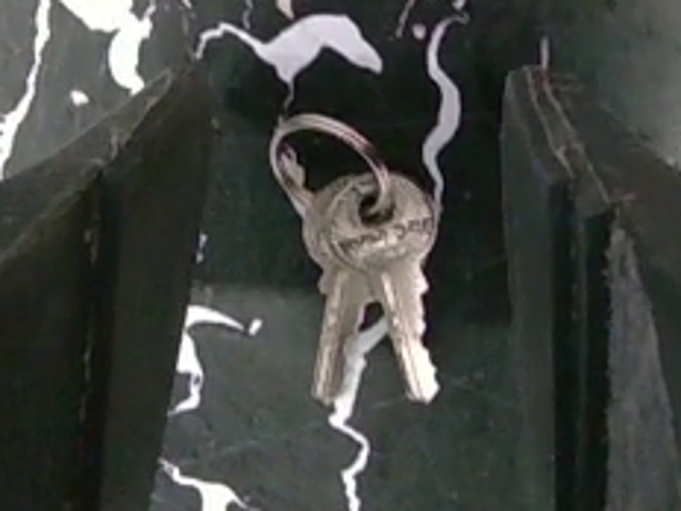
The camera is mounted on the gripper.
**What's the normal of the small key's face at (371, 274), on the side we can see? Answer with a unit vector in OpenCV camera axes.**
[-0.19, 0.42, -0.89]

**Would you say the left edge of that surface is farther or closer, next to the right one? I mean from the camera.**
farther

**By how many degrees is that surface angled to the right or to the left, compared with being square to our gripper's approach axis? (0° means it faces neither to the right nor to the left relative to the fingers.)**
12 deg to the left

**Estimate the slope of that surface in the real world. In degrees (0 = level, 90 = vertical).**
1 deg

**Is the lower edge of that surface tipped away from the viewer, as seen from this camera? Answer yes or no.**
yes

